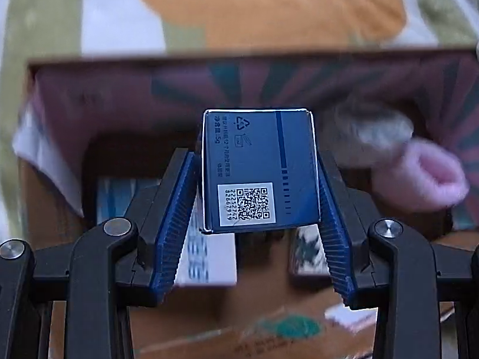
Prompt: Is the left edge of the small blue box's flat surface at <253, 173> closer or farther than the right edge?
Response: closer

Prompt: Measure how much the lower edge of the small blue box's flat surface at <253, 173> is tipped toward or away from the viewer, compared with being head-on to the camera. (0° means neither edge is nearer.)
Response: toward the viewer by 6°

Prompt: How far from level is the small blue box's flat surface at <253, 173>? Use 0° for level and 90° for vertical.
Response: 2°

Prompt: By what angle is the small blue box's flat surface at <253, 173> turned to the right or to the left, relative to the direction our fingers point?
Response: to the right by 16°

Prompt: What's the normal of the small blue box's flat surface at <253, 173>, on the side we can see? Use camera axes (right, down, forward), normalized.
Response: (0.20, -0.09, -0.98)

